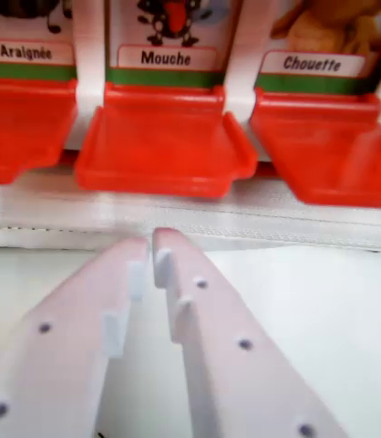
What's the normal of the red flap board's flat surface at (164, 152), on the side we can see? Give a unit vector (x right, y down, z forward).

(0.15, -0.79, -0.59)

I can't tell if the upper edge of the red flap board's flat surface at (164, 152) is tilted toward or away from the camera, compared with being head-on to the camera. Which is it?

Away from the camera

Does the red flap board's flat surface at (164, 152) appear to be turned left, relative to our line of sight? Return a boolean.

False

